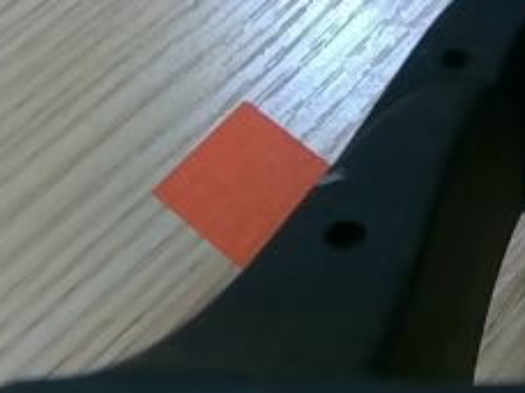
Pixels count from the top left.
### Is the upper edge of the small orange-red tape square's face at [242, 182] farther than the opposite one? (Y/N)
Y

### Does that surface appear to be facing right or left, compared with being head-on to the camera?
Left.

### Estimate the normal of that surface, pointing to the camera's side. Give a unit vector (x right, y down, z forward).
[-0.22, -0.28, -0.94]

